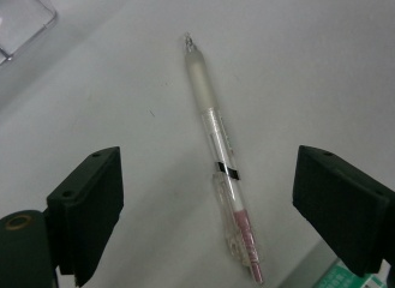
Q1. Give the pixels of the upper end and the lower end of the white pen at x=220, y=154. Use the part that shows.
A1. x=190, y=33 and x=253, y=285

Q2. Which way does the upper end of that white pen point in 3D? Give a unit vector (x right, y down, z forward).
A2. [-0.22, -0.95, 0.21]

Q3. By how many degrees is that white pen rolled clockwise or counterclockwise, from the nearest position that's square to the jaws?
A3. 15° CCW

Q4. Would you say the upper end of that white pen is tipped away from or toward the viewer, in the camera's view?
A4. Away

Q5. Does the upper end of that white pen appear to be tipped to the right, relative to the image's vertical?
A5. Nope

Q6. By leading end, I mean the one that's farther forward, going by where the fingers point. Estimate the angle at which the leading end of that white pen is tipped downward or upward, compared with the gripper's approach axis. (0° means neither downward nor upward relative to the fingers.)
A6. 59° up

